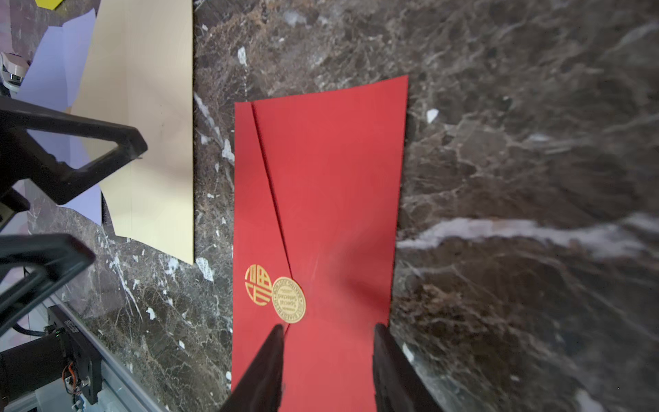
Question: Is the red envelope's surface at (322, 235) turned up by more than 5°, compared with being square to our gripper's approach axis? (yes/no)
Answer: yes

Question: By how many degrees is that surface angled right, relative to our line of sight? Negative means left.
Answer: -30

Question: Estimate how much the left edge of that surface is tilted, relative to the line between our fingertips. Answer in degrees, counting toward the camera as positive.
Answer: -29

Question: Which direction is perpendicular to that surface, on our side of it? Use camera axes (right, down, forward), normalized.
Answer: (-0.47, 0.07, -0.88)

